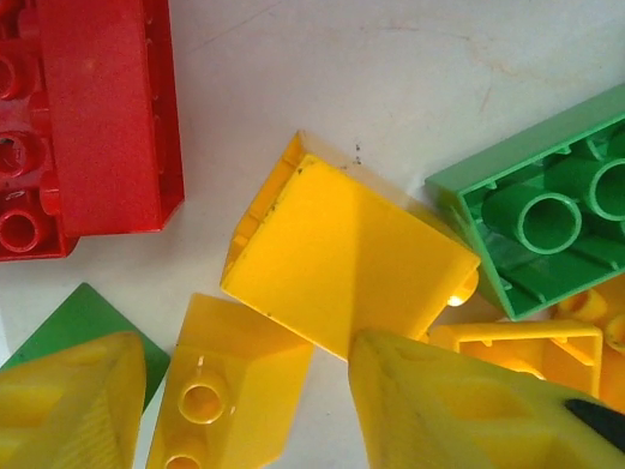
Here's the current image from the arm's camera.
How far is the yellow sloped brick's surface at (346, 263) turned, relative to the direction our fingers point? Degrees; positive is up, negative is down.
16
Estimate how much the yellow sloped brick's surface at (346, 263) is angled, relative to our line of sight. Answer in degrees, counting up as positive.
-20
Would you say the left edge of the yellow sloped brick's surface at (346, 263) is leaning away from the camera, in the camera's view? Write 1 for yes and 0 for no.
0
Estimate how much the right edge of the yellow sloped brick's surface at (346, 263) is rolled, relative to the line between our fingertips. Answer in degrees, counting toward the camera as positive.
1
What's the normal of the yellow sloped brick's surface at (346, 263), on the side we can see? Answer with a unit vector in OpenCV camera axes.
[0.12, 0.28, -0.95]
